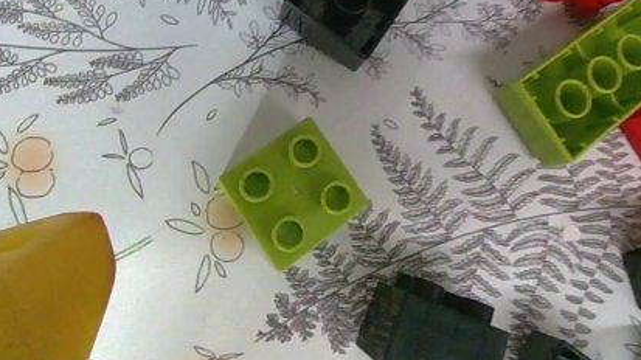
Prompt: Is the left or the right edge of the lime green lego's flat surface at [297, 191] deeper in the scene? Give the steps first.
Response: Normal (right, down, forward): (0.18, -0.06, -0.98)
Result: The right edge

